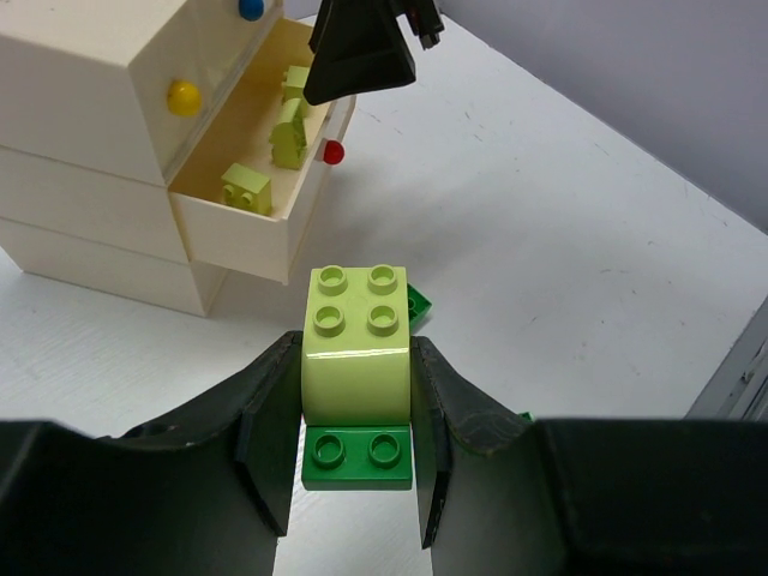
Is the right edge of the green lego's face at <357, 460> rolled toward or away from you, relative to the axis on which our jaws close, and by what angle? 2 degrees toward.
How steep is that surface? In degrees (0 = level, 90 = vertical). 11 degrees.
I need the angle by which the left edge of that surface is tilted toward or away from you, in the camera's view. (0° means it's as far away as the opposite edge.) 4 degrees away.
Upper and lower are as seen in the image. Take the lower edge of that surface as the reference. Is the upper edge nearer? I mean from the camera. No.
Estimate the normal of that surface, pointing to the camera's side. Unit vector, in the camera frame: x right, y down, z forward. x=-0.03, y=-0.54, z=-0.84
